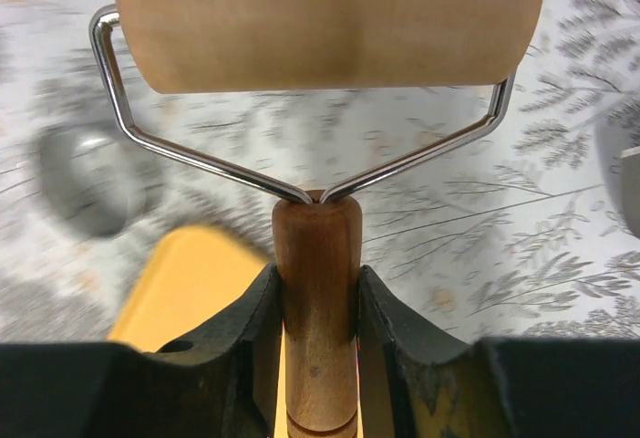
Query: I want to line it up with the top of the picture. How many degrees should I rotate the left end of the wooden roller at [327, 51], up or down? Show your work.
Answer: Ends: left [125, 54]; right [532, 51]
Result: 0 degrees.
